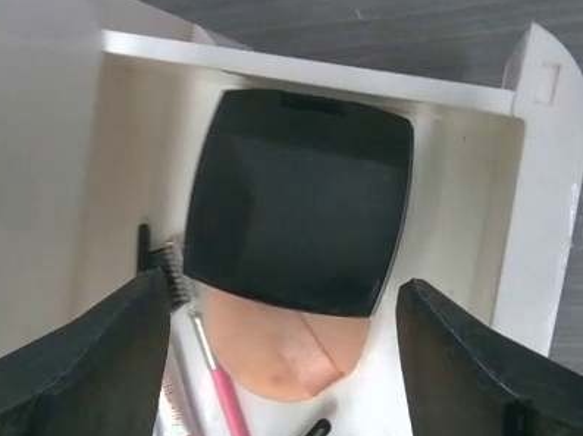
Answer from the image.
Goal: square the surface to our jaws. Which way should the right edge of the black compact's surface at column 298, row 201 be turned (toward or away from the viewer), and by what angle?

Turn it 13 degrees away from the viewer.

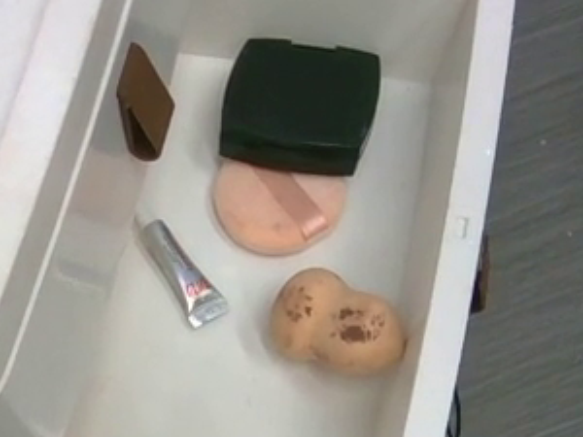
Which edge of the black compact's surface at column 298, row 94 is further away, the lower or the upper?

The upper edge.

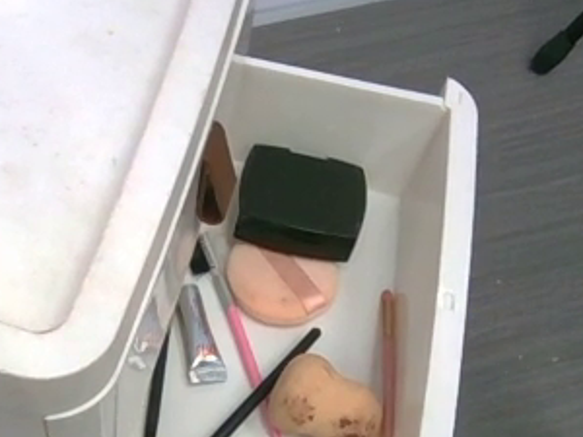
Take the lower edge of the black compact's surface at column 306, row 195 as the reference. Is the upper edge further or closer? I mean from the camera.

Further.

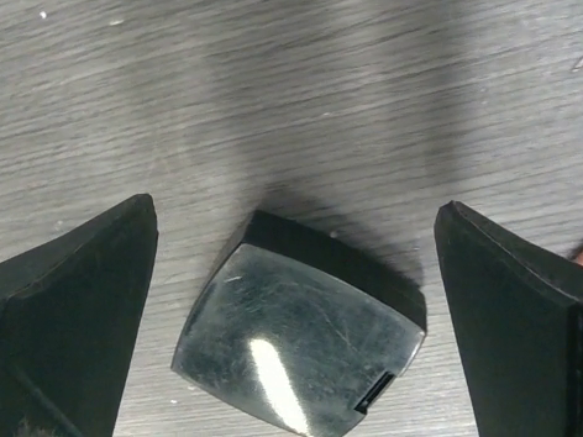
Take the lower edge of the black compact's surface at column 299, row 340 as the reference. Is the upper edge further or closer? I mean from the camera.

Closer.

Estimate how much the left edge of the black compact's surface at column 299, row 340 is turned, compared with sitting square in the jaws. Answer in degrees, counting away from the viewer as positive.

7

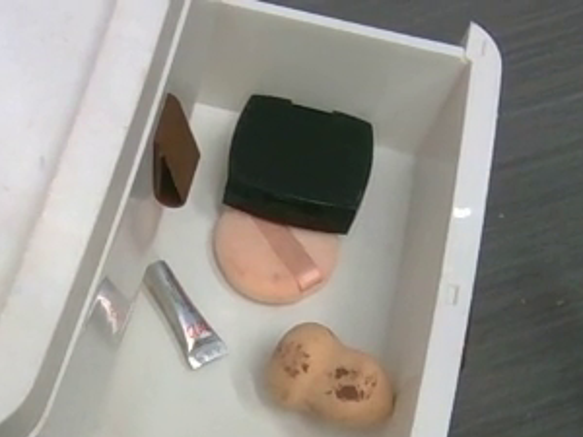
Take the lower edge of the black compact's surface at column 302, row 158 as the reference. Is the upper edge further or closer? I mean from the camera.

Further.

